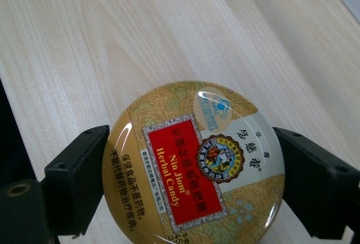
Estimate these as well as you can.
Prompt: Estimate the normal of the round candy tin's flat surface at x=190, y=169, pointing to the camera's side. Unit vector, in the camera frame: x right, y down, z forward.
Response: [0.02, -0.15, -0.99]

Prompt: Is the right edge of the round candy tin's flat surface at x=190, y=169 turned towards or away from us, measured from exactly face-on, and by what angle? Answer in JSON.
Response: {"direction": "away", "degrees": 4}

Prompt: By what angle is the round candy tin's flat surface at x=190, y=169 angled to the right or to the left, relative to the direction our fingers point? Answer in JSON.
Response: {"direction": "left", "degrees": 3}

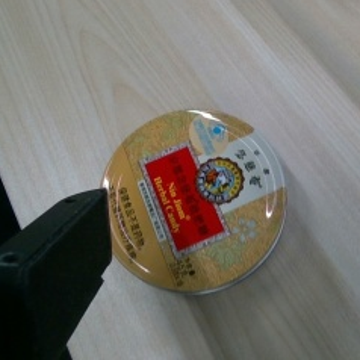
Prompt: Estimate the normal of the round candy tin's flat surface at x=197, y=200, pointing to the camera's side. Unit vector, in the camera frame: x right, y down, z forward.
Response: [-0.18, -0.32, -0.93]

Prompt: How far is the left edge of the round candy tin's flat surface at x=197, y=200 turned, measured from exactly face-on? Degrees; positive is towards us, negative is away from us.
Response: -8

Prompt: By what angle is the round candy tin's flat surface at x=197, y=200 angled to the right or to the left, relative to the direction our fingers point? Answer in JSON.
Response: {"direction": "left", "degrees": 5}

